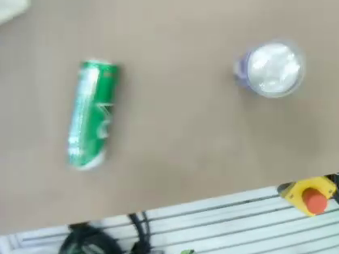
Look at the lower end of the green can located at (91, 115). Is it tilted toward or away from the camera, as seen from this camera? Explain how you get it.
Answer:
Ends: lower (86, 170); upper (100, 61)
Axis, upper to lower (right, down, forward): [-0.17, 0.97, 0.18]
Result: Away from the camera
